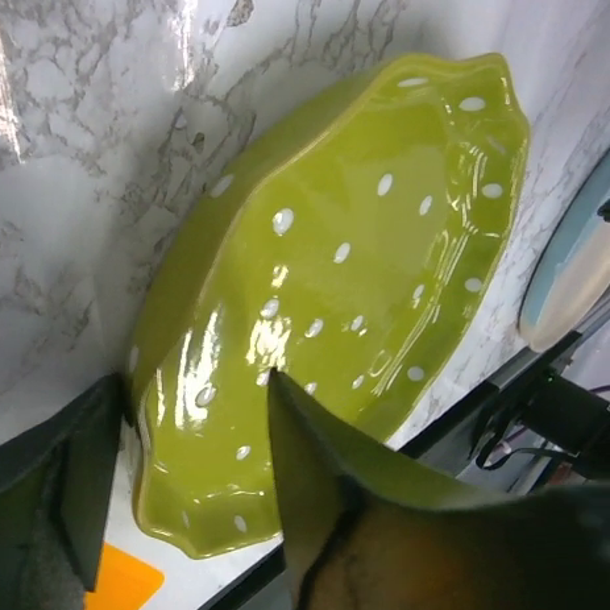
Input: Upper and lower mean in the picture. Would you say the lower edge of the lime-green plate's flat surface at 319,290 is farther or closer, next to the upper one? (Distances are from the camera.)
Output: Farther
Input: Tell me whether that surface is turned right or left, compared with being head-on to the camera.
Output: Right
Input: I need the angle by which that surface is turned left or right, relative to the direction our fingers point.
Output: 37 degrees right
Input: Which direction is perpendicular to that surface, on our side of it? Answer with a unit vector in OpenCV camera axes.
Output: x=0.71, y=0.48, z=-0.52
